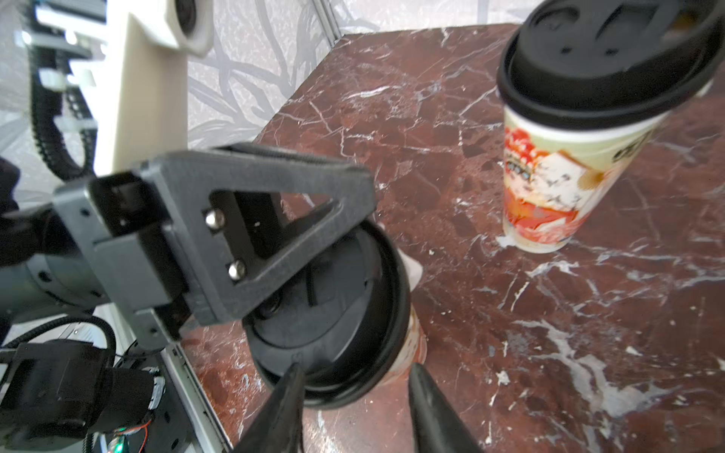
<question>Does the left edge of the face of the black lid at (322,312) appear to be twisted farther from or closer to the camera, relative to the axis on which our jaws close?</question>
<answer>farther from the camera</answer>
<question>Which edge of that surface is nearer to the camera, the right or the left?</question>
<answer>the right edge</answer>
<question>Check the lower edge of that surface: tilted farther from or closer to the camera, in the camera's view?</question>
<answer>closer to the camera</answer>
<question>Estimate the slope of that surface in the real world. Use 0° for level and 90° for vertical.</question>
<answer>2 deg</answer>
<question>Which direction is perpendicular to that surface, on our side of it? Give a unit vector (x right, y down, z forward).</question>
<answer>(-0.37, -0.48, -0.80)</answer>
